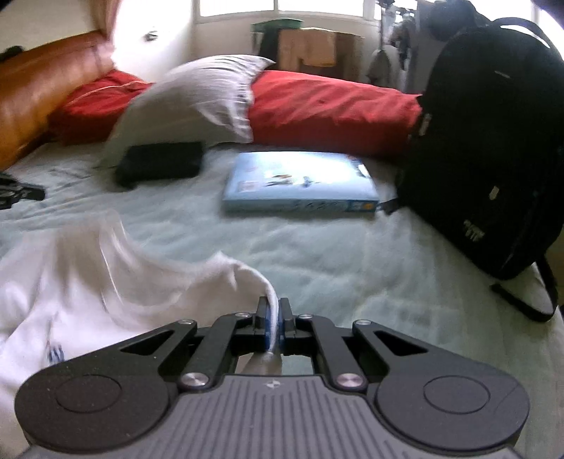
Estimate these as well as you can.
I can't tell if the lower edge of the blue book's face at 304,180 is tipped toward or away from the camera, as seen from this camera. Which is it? toward
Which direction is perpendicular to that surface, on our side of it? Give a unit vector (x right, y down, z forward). [-0.01, -0.74, -0.68]
